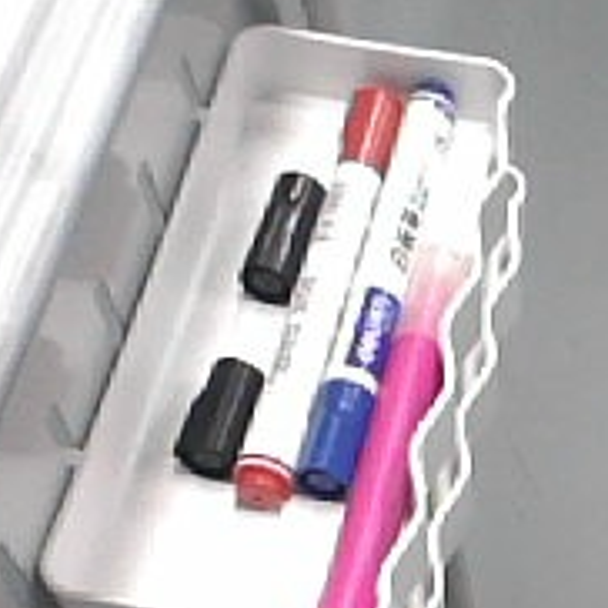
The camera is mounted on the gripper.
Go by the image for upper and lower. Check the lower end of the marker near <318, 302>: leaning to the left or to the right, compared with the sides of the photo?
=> to the left
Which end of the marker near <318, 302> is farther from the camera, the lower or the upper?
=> the upper end
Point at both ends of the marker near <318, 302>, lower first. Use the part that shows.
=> <249, 507> and <388, 90>
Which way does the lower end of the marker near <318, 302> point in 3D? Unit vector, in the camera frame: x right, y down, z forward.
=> (-0.27, 0.76, -0.60)
